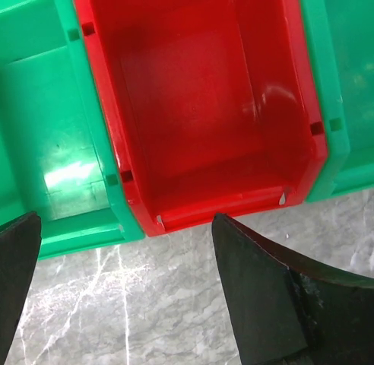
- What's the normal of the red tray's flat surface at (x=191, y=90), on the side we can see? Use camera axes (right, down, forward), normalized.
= (0.06, 0.14, -0.99)
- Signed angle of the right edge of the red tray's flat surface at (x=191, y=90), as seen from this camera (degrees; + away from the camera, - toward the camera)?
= 4
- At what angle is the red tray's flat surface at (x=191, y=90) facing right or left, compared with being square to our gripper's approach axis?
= Left by 7 degrees
